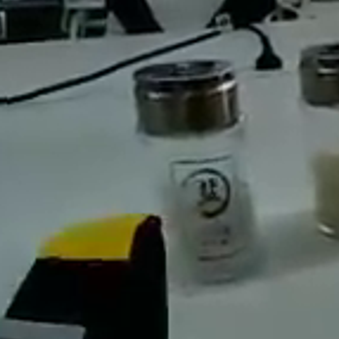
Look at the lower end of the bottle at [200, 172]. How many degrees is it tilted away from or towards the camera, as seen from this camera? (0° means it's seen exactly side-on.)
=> 19 degrees away.
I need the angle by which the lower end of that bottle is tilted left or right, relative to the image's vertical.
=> 9 degrees right.
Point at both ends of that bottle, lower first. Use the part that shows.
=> [222, 280] and [186, 62]
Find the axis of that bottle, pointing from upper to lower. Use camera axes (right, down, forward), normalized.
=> x=0.13, y=0.94, z=0.30
